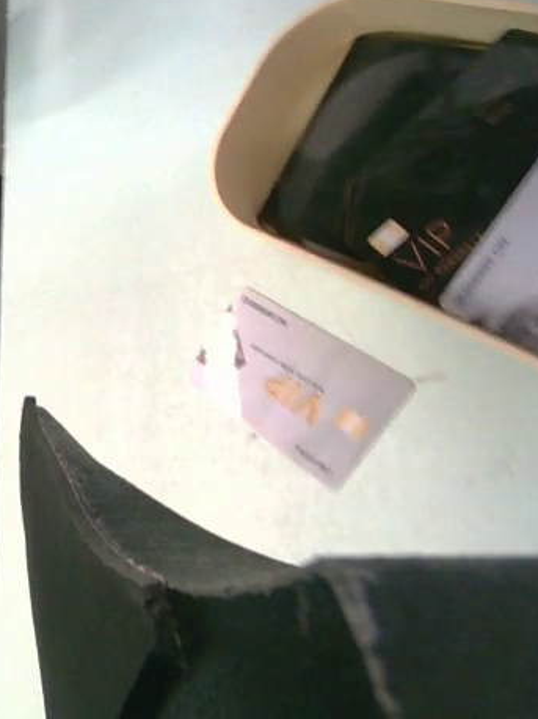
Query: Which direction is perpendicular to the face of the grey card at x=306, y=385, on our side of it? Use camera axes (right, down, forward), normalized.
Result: (-0.41, -0.14, -0.90)
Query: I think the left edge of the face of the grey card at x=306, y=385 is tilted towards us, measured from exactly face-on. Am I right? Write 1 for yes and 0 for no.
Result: 0
